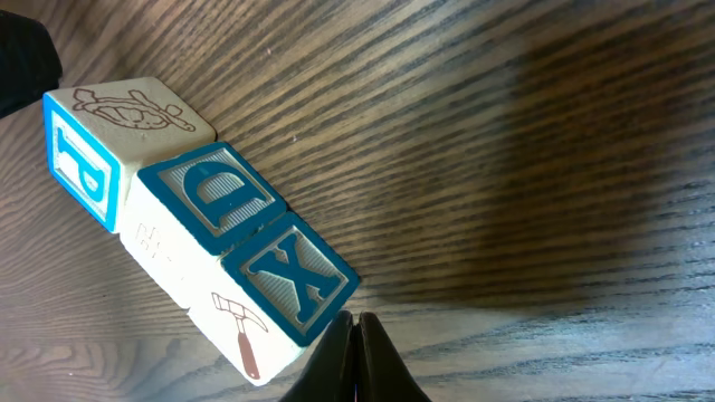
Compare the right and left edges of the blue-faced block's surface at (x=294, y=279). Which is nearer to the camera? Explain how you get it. Normal (right, down, forward): (0.53, -0.57, -0.63)
Result: left
